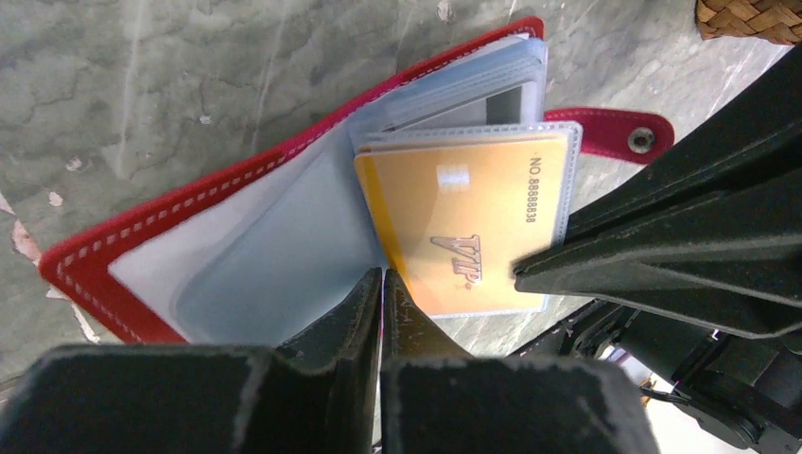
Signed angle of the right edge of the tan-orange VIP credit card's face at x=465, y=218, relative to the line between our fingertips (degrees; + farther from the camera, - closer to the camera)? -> -8
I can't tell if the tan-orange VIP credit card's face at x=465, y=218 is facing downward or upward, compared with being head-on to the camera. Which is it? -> Down.
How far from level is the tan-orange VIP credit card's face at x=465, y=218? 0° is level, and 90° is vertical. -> 43 deg.
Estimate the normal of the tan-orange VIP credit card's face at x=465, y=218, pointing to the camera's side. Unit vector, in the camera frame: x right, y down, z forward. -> x=-0.15, y=0.69, z=-0.71
